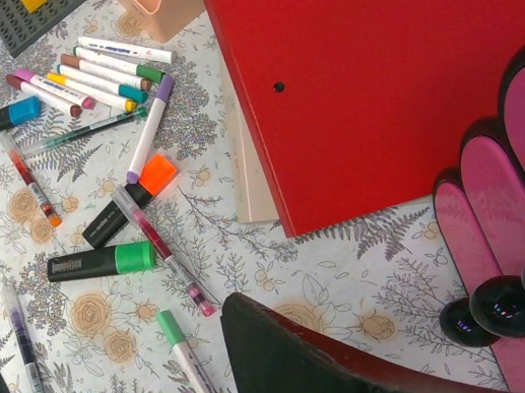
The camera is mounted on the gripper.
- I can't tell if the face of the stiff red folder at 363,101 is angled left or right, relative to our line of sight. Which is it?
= right
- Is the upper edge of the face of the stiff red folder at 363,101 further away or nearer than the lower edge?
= further away
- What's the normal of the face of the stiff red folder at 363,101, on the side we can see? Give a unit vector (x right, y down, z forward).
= x=0.16, y=-0.10, z=-0.98
